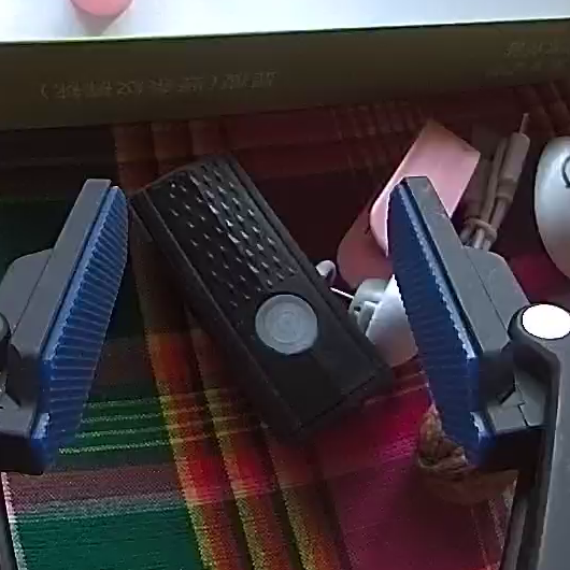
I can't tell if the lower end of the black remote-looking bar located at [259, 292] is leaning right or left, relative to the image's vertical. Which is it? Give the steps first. Ends: lower [344, 417]; upper [179, 163]
Result: Right
